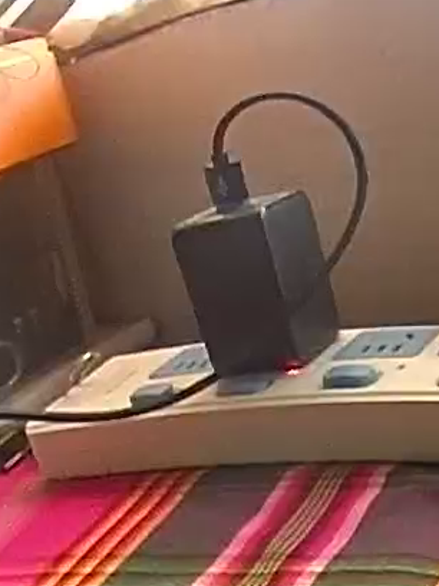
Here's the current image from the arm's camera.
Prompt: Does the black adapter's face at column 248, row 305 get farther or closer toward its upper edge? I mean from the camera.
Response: closer

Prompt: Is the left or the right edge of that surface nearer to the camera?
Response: right

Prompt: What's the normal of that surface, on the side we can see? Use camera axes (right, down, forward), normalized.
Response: (-0.40, 0.30, -0.87)

